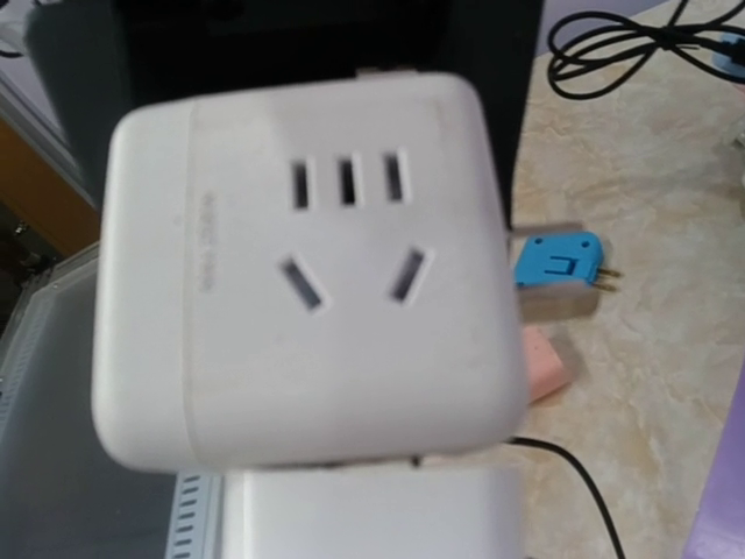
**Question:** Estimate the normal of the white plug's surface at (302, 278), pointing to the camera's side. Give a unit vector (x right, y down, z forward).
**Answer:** (-0.03, -0.35, -0.94)

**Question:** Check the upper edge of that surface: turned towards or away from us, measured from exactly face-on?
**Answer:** Away

